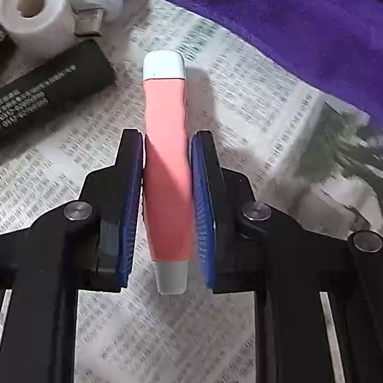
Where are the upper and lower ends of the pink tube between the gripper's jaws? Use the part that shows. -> x=162, y=50 and x=173, y=294
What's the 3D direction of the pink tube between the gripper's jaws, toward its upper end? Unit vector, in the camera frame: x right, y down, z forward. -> [-0.06, -1.00, 0.06]
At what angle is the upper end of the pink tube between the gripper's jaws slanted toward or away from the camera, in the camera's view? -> away by 7°
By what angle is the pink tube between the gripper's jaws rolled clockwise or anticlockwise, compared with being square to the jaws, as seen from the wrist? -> anticlockwise by 4°
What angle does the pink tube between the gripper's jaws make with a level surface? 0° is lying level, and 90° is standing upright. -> 0°
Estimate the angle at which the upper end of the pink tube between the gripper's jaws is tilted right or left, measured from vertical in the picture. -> left by 3°
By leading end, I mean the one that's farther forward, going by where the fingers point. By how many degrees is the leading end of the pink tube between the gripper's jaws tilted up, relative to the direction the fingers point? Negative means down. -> 49
